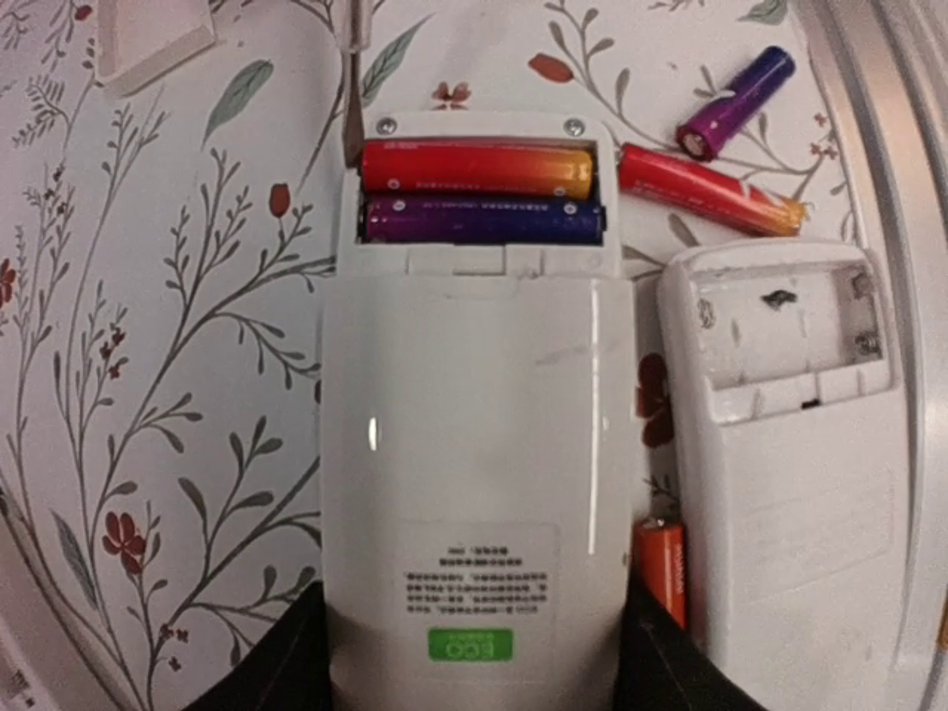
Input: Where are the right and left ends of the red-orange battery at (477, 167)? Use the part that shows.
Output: (593, 174) and (362, 167)
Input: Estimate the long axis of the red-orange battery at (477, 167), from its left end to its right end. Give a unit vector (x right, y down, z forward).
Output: [1.00, 0.03, 0.01]
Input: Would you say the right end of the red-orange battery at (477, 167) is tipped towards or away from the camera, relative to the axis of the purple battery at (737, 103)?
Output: towards
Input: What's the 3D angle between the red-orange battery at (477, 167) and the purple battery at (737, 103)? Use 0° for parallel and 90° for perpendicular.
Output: 45 degrees
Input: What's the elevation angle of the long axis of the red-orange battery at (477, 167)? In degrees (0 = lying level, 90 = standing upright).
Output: 2 degrees
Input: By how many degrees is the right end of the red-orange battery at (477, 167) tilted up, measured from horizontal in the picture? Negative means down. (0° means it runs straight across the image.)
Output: -2
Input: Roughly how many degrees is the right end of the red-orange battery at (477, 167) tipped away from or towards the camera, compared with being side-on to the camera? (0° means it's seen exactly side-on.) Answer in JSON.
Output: {"direction": "away", "degrees": 1}
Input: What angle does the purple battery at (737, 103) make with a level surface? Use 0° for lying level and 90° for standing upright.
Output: 0 degrees
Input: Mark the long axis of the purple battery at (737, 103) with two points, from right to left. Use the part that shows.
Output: (788, 53) and (685, 152)
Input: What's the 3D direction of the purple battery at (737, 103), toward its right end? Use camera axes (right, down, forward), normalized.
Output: [0.73, -0.69, 0.04]
